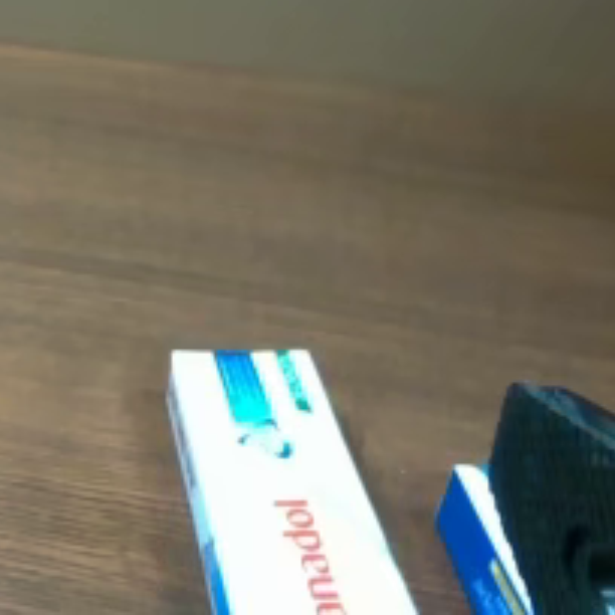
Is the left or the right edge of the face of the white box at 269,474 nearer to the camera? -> the left edge
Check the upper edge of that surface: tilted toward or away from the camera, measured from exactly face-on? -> away from the camera
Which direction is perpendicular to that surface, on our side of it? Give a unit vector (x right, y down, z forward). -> (0.17, -0.78, -0.60)
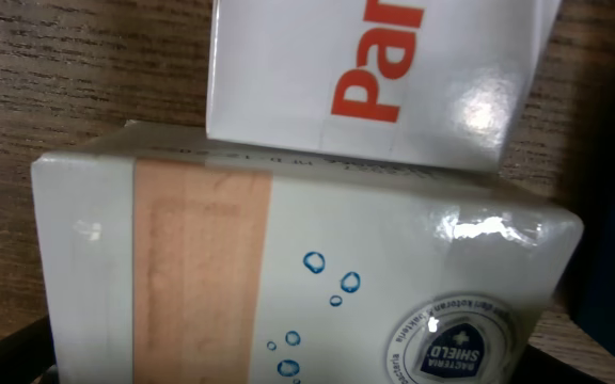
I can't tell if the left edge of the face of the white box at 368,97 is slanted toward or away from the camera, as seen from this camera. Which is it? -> toward the camera
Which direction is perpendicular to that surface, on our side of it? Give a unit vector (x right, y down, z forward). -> (0.10, 0.27, -0.96)
